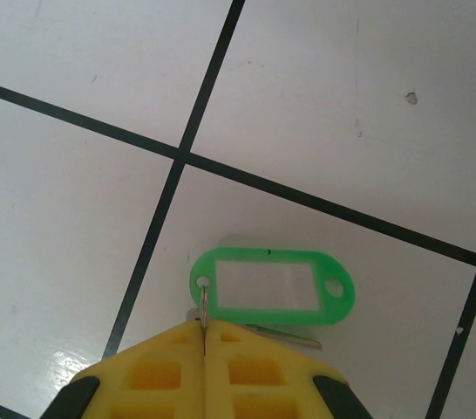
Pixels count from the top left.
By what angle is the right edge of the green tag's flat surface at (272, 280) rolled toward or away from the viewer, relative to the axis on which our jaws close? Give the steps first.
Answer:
Normal (right, down, forward): x=0.05, y=-0.06, z=-1.00
Line between the fingertips: x=0.99, y=-0.02, z=0.10
Result: Toward the viewer by 3°
